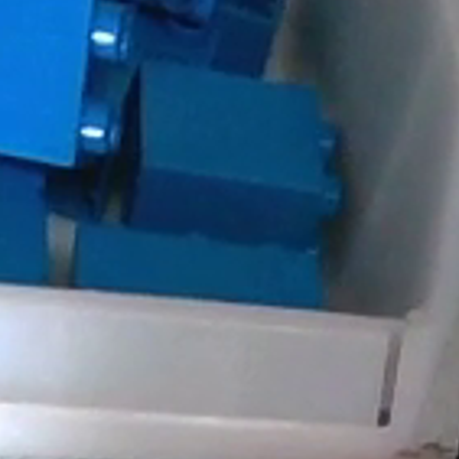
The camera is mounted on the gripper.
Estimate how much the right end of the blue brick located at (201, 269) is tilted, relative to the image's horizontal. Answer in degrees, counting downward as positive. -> 7
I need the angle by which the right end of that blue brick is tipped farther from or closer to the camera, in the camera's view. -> farther by 7 degrees
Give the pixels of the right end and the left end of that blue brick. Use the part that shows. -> (326, 285) and (74, 253)
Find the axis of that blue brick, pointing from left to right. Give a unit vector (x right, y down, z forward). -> [0.98, 0.12, 0.14]
